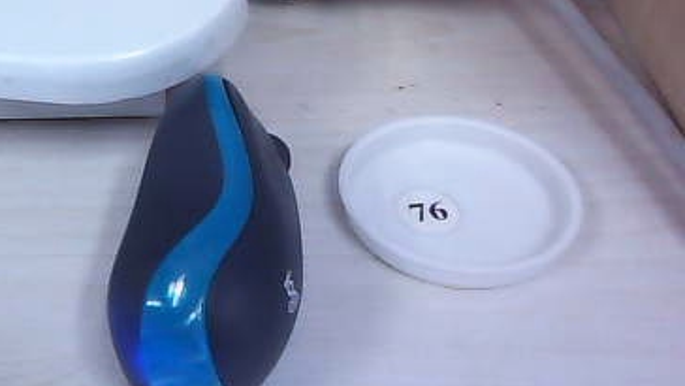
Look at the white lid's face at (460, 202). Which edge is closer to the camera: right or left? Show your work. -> Normal (right, down, forward): (0.11, -0.66, -0.74)
Result: the left edge
